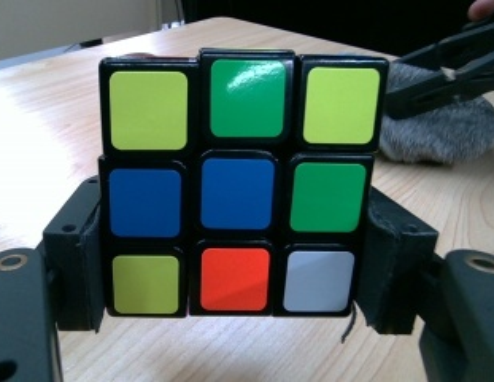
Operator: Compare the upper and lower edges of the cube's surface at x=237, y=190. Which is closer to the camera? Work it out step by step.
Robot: Normal (right, down, forward): [0.15, 0.24, -0.96]
Result: the upper edge
